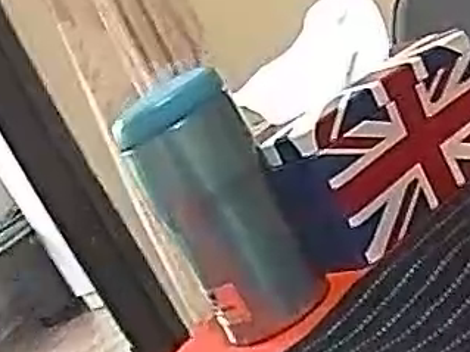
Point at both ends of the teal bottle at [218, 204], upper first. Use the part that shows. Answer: [157, 81] and [284, 328]
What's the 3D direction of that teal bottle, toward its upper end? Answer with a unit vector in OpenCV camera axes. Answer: x=-0.46, y=-0.87, z=-0.18
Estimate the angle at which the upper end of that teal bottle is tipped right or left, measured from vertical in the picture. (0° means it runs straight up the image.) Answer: 27° left
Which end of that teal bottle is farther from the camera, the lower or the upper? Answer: lower
